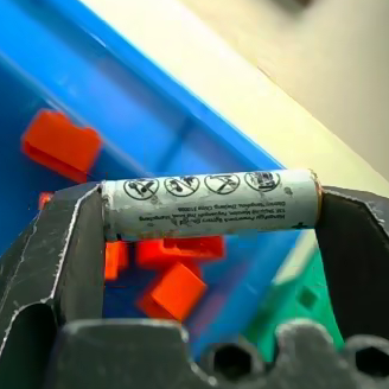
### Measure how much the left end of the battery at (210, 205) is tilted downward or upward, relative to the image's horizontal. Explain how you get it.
Ends: left (102, 212); right (322, 197)
Result: downward by 4°

